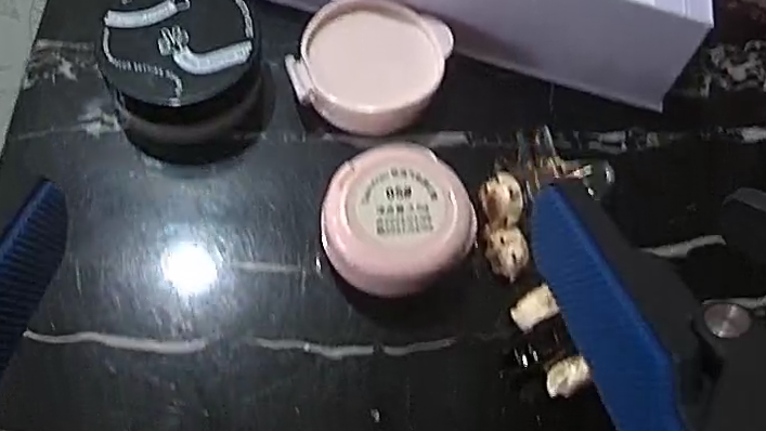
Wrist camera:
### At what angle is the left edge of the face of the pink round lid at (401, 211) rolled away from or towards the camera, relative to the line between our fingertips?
0 deg

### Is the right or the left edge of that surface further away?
the right edge

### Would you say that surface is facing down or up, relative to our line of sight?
up

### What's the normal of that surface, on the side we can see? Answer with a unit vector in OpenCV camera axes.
x=0.12, y=-0.37, z=-0.92

